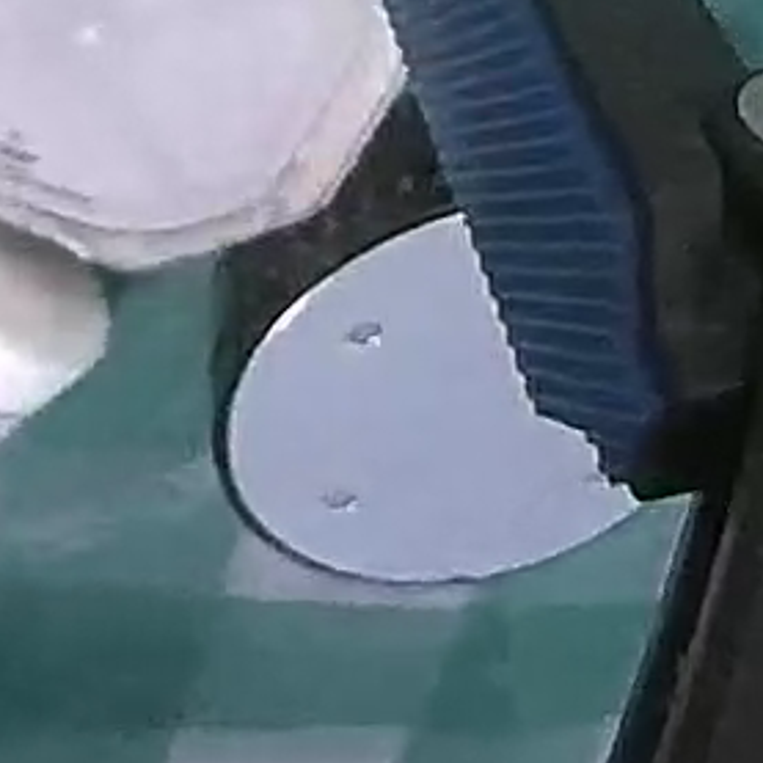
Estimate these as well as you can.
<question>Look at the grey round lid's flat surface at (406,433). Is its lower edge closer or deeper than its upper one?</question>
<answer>Deeper</answer>
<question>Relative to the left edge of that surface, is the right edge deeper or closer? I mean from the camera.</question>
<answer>Deeper</answer>
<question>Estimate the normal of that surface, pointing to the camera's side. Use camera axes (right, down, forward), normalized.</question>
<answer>x=0.17, y=0.64, z=-0.75</answer>
